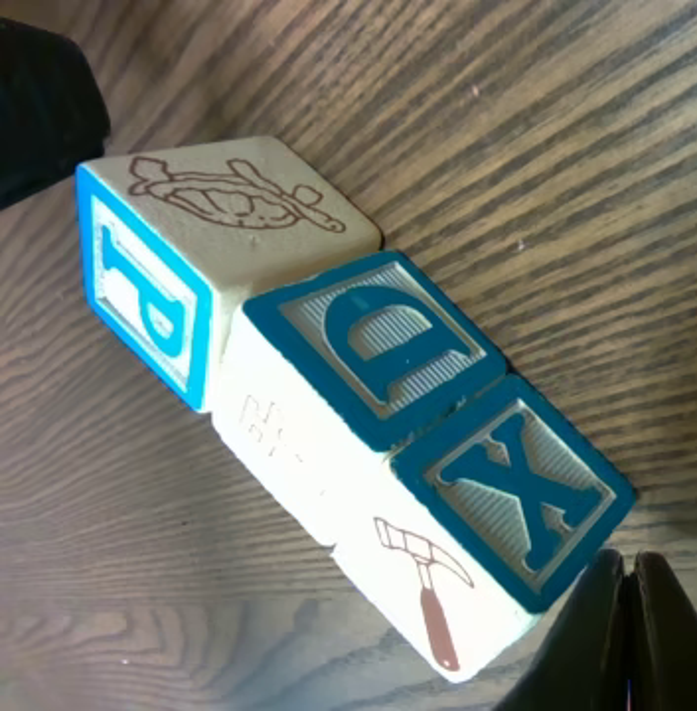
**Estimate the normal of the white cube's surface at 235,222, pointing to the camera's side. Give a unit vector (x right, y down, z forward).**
(0.21, -0.64, -0.74)

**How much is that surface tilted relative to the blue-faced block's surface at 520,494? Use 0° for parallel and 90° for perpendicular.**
5°

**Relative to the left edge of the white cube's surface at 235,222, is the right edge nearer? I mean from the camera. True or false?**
false

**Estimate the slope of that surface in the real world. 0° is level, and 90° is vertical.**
90°

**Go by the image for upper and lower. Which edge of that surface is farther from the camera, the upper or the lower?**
upper

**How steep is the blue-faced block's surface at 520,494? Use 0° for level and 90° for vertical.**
88°

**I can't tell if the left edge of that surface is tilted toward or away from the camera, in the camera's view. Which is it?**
toward

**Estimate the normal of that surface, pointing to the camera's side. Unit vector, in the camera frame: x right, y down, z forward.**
(0.23, -0.57, -0.79)

